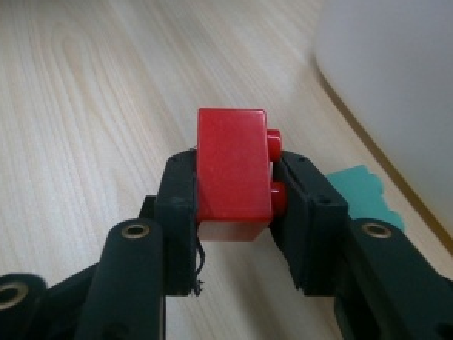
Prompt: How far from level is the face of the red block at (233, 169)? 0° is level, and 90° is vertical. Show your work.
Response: Normal (right, down, forward): x=0.06, y=-0.36, z=-0.93
Up: x=0.03, y=-0.38, z=-0.92
Result: 2°

